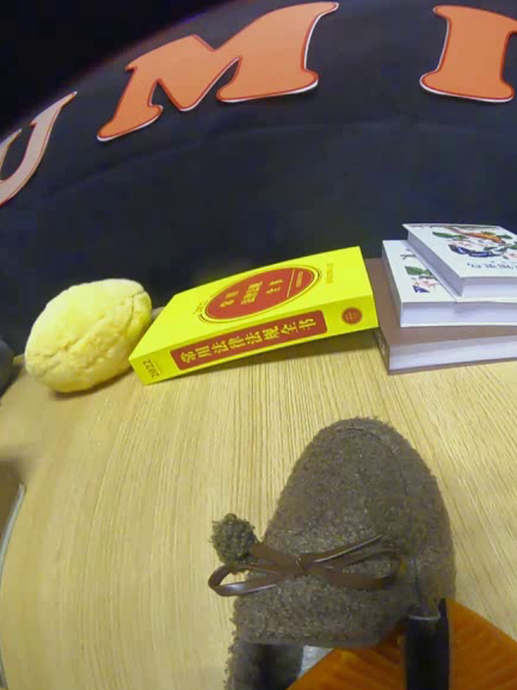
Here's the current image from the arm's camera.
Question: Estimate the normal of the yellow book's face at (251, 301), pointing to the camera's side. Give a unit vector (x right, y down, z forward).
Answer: [-0.32, -0.80, -0.50]

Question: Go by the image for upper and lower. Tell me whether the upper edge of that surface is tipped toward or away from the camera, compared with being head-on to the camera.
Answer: Away from the camera.

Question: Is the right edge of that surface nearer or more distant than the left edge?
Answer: Nearer.

